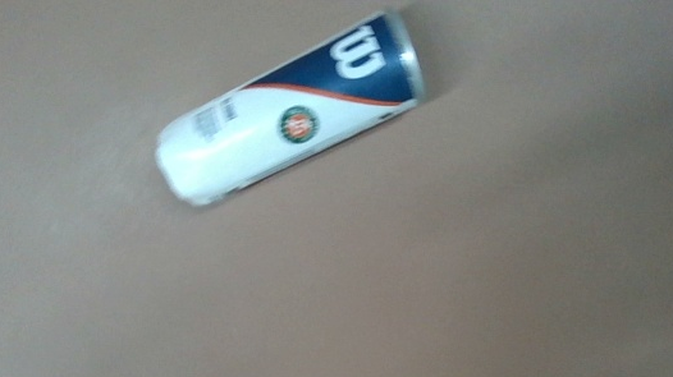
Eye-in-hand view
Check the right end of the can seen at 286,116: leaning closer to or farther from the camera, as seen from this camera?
closer
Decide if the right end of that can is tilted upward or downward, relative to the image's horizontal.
up
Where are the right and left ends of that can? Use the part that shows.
414,50 and 166,179
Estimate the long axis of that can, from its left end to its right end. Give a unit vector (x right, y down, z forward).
x=0.91, y=-0.41, z=-0.10
